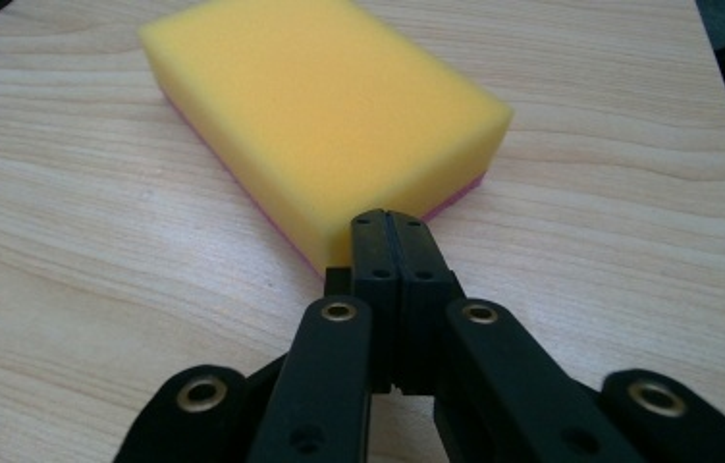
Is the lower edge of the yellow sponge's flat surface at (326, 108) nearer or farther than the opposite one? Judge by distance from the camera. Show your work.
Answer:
Normal (right, down, forward): [0.05, -0.50, -0.86]
Result: nearer
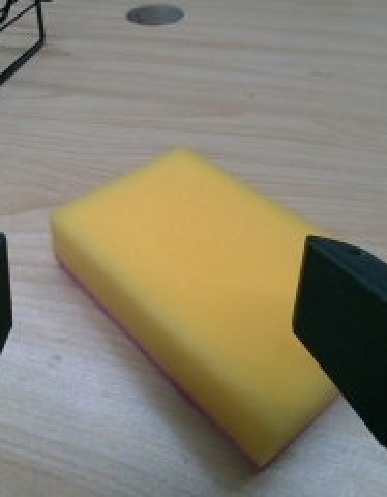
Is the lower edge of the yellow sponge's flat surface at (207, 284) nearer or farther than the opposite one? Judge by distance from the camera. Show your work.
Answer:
Normal (right, down, forward): [0.09, -0.68, -0.73]
Result: nearer
